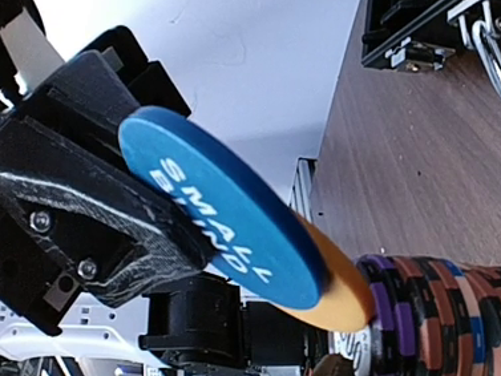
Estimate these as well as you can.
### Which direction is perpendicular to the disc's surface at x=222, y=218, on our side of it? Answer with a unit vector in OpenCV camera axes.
x=-0.60, y=0.66, z=-0.45

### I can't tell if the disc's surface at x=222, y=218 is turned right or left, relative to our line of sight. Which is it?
left

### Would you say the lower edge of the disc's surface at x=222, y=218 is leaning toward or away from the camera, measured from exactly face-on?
away from the camera

